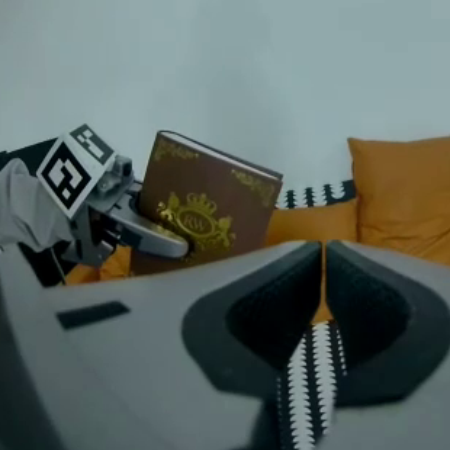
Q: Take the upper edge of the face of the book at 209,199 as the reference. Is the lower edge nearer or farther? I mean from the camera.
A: Farther
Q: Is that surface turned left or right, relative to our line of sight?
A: Left
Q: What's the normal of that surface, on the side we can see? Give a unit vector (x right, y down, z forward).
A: x=-0.29, y=0.43, z=-0.86
